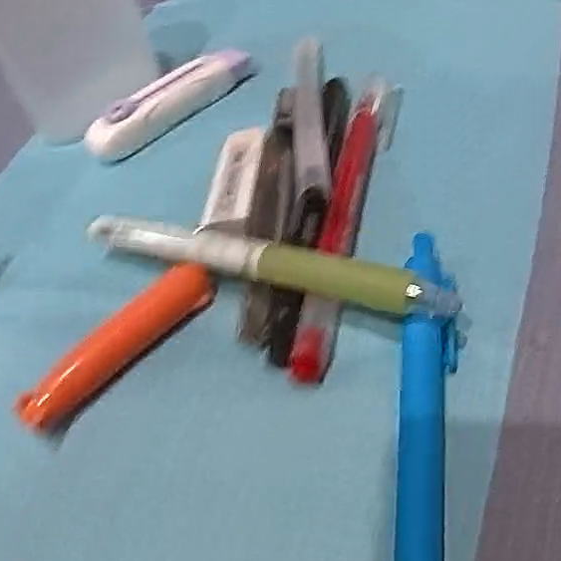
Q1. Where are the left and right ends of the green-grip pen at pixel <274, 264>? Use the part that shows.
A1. <89, 227> and <460, 310>

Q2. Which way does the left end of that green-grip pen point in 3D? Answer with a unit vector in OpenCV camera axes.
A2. (-0.85, -0.21, 0.48)

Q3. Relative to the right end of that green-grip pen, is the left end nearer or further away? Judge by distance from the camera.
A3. further away

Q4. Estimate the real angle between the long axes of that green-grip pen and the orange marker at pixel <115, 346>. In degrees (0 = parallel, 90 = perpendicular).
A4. 71°

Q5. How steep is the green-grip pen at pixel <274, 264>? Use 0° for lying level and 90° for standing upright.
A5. 0°

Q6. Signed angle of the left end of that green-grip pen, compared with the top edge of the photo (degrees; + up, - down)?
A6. 13

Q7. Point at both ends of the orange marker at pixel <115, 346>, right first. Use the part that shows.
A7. <208, 271> and <27, 426>

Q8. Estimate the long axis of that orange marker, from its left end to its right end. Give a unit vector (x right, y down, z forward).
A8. (0.74, -0.57, 0.36)

